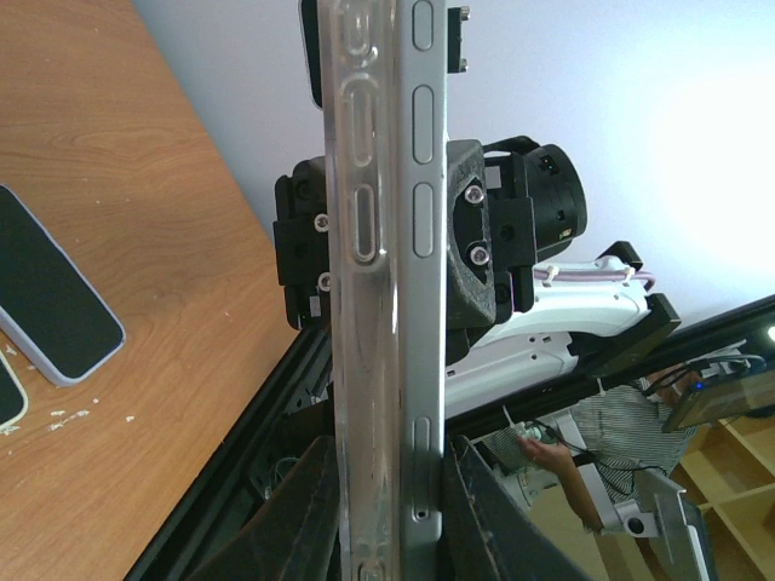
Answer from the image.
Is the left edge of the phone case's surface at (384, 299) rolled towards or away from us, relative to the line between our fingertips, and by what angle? 6 deg away from us
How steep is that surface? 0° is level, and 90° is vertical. 86 deg
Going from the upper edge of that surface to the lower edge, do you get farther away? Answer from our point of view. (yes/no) yes
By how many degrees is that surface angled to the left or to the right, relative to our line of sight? 7 deg to the left
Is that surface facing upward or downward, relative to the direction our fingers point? upward
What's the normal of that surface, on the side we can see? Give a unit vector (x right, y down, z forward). x=-0.11, y=0.16, z=-0.98
